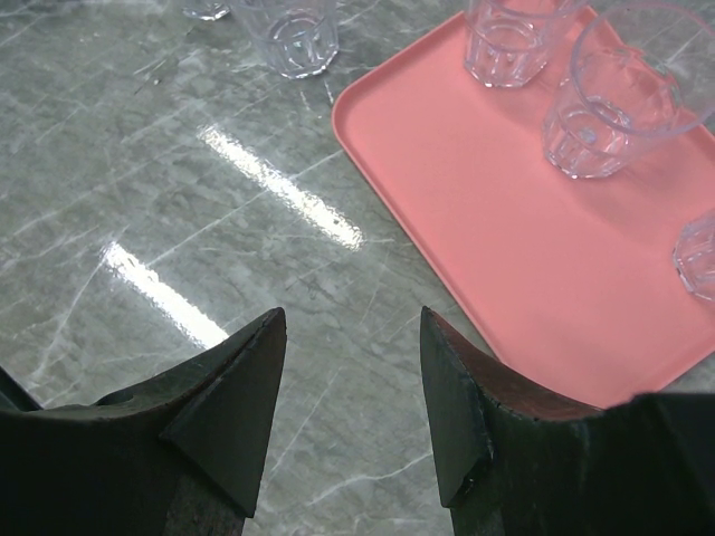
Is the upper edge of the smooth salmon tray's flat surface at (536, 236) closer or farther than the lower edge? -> Farther
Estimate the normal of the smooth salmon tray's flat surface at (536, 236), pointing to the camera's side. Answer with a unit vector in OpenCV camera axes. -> (-0.10, -0.17, -0.98)
